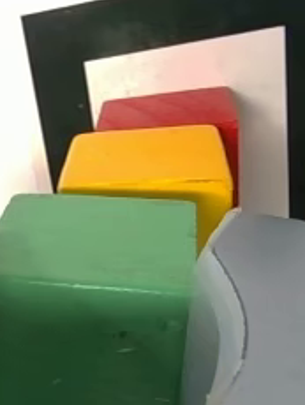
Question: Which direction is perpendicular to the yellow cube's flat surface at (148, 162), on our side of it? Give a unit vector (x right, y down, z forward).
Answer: [-0.03, -0.91, -0.41]

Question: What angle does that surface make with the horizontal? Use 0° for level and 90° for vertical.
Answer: 89 deg

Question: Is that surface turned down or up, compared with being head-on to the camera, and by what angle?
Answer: Up by 69 deg

